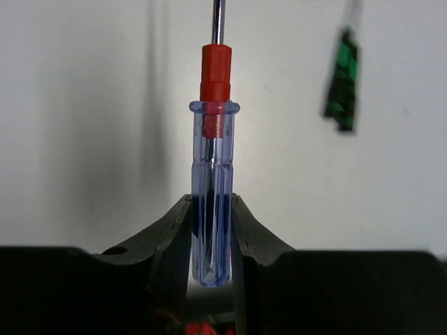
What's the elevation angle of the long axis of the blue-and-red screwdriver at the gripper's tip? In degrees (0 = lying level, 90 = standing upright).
0 degrees.
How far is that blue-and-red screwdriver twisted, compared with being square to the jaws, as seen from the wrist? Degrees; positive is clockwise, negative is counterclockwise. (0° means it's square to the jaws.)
2
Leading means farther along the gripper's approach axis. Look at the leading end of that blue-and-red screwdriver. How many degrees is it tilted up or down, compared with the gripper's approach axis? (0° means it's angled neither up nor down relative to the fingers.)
49 degrees up.
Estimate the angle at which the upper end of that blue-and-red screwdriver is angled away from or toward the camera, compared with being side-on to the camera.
7 degrees toward the camera.
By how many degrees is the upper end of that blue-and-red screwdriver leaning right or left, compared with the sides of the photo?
1 degree right.
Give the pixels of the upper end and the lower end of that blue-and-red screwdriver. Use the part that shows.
column 216, row 0 and column 209, row 286
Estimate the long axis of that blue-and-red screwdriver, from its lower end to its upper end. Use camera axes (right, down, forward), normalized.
[0.03, -0.99, -0.16]
